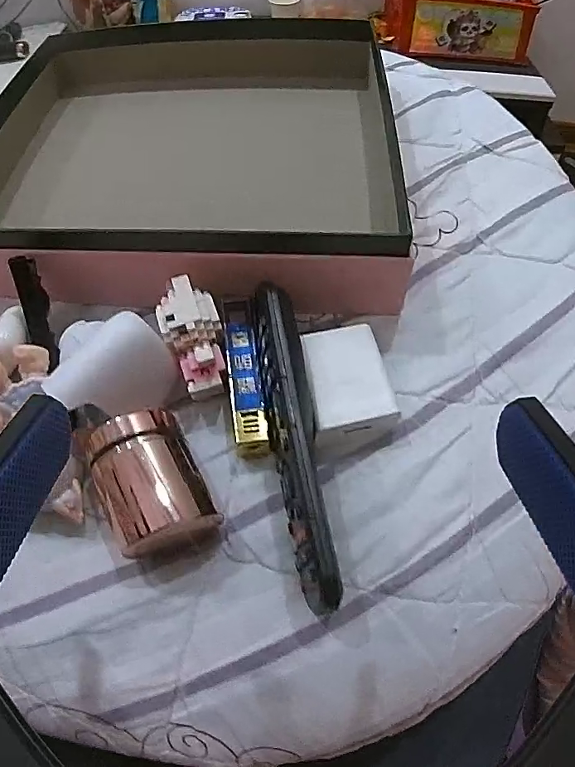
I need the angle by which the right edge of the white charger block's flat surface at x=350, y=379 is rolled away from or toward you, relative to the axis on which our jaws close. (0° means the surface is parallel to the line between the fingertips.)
1° toward.
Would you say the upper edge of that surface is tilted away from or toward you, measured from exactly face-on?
Away.
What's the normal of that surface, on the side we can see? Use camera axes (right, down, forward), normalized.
[0.00, -0.45, -0.89]
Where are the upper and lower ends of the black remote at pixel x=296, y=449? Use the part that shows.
x=269, y=281 and x=323, y=615
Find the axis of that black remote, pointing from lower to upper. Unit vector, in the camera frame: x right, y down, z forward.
[-0.14, -0.89, 0.43]
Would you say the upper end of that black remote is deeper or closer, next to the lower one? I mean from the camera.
Deeper.
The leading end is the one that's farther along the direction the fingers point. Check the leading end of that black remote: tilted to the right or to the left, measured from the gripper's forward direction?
Left.
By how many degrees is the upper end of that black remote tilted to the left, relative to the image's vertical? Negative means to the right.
9
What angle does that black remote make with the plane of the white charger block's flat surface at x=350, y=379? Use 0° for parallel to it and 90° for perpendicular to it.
1°.
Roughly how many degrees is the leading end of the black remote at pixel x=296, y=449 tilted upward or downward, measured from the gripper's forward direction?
35° up.
